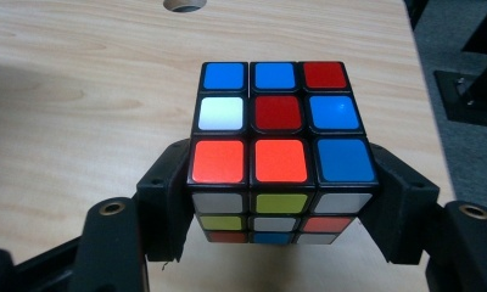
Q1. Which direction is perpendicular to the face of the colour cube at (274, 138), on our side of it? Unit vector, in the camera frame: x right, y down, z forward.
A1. (-0.01, -0.53, -0.85)

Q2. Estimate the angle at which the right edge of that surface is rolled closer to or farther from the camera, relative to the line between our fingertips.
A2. 1 deg closer to the camera

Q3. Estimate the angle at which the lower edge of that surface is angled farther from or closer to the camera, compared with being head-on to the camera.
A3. 34 deg closer to the camera

